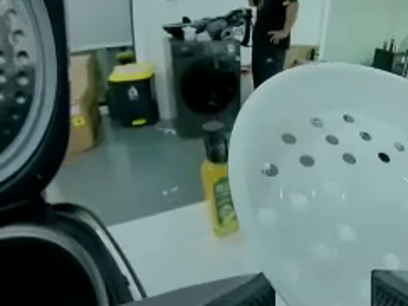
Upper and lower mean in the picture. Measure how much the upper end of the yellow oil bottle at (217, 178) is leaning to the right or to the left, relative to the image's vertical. 5 degrees to the left
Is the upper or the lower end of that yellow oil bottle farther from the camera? The lower end
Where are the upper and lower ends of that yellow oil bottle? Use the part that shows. (213, 121) and (223, 235)
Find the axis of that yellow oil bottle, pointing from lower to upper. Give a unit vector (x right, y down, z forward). (-0.08, -0.91, -0.40)
